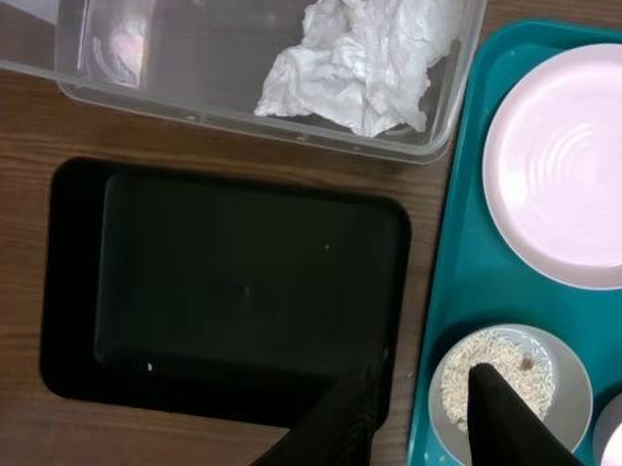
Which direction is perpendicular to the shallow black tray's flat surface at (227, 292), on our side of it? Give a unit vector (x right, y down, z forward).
x=-0.26, y=0.08, z=-0.96

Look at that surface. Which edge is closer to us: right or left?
The right edge.

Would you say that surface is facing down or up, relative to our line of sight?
Down.

